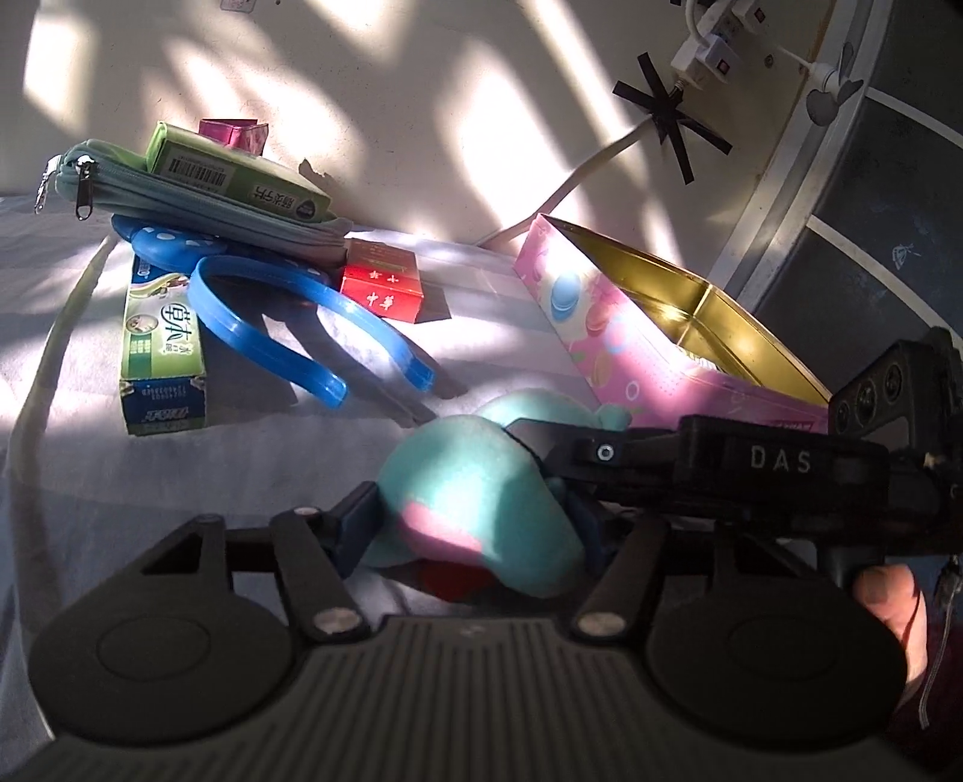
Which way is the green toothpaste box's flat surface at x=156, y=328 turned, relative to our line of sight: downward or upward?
Up
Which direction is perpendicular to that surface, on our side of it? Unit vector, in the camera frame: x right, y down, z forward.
x=0.37, y=-0.76, z=-0.54
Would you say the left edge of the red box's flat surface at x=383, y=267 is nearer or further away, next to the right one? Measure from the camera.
Nearer
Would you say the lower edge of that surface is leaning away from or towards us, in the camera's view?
Towards
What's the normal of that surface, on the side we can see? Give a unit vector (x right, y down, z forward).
x=0.37, y=-0.77, z=-0.52
